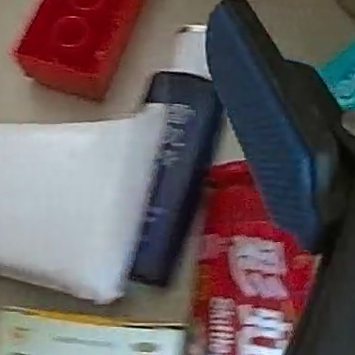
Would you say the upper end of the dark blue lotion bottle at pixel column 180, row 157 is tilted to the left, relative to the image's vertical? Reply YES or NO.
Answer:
NO
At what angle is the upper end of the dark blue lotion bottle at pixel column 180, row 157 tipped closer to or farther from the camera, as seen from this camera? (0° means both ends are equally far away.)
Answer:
18 degrees farther.
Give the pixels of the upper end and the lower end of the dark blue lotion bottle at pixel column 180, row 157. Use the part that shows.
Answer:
column 198, row 26 and column 155, row 285
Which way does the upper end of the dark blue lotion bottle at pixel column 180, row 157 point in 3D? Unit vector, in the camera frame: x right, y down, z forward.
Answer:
x=0.13, y=-0.96, z=0.25
